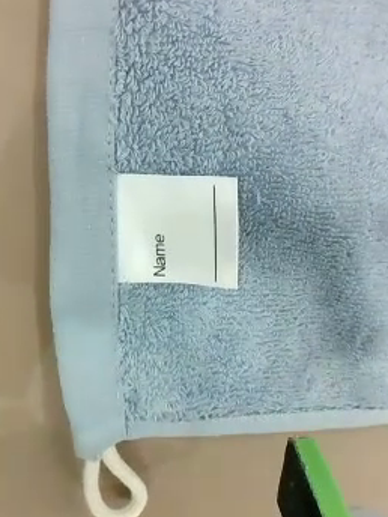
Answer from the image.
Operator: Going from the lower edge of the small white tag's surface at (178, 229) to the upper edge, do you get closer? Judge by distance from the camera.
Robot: Yes
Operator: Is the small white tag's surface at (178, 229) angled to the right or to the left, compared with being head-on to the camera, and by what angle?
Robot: To the right by 10 degrees
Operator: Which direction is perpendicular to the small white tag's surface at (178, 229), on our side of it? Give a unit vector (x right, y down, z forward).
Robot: x=0.20, y=0.22, z=-0.96
